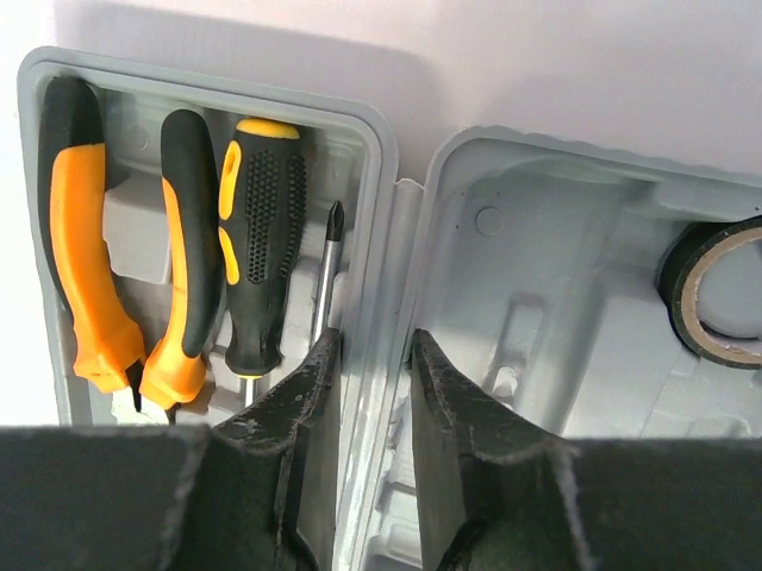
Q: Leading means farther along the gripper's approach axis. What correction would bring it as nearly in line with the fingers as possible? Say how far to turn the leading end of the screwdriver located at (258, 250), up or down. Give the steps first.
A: Ends: upper (263, 119); lower (255, 377)
Axis, lower to upper (right, down, forward): [0.14, -0.89, -0.43]
Fingers: [0.00, -0.78, 0.63]
Result: turn it 64 degrees down
